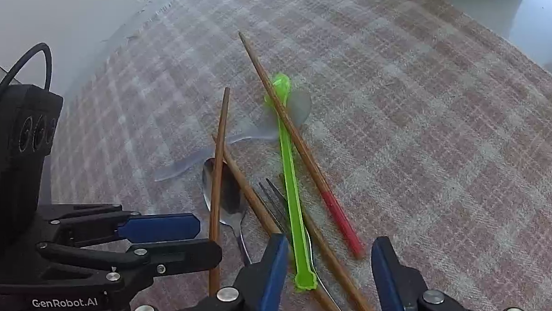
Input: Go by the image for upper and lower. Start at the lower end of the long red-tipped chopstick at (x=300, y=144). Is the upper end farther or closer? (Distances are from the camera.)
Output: farther
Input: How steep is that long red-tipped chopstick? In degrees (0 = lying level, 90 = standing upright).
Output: 2 degrees
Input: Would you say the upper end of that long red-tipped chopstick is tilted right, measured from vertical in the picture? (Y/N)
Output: N
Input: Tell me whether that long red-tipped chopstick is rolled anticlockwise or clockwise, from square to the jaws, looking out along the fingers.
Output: anticlockwise
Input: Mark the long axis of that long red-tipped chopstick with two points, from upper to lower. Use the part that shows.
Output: (x=239, y=31) and (x=362, y=257)
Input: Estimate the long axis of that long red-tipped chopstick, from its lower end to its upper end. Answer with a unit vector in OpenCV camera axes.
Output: x=-0.38, y=-0.78, z=0.50
